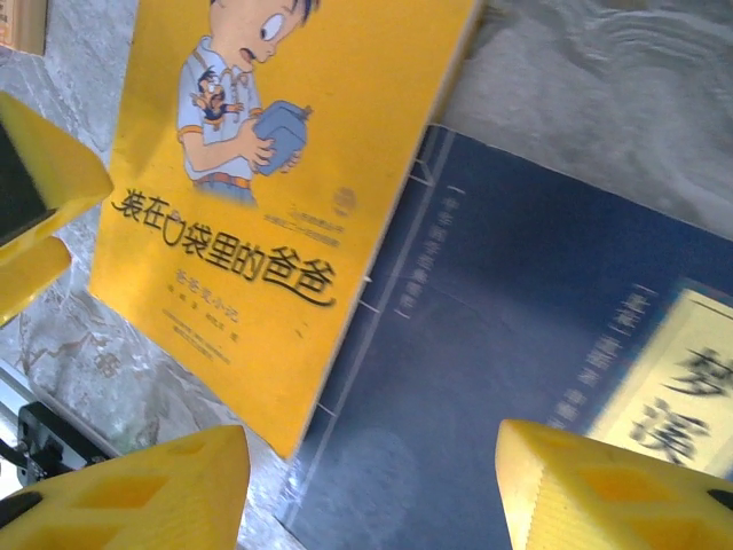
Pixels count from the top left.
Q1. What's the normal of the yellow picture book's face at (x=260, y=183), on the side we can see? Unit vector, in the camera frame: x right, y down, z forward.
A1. (-0.46, 0.13, -0.88)

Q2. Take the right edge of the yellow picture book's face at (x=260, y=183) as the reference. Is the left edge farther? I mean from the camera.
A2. yes

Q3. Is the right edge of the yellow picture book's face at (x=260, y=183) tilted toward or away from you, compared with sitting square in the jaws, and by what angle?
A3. 27° toward

